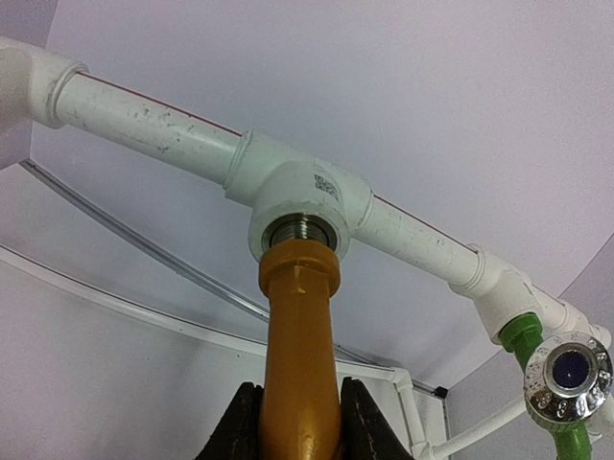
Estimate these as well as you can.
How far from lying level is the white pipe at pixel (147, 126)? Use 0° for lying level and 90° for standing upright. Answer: 0°
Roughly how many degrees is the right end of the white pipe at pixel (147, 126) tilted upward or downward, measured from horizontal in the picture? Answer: down by 22°
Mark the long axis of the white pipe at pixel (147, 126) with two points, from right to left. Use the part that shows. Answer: (233, 162) and (61, 93)
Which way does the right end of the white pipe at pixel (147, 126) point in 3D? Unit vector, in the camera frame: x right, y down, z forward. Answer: (0.88, 0.36, 0.31)
